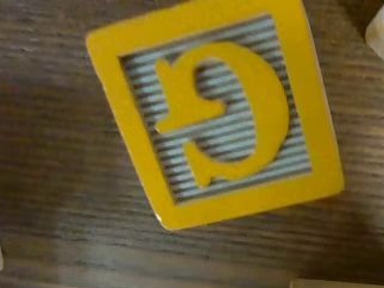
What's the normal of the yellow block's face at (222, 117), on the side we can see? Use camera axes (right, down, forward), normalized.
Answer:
[-0.34, 0.11, -0.93]
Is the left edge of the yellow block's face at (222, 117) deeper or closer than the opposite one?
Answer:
Deeper.
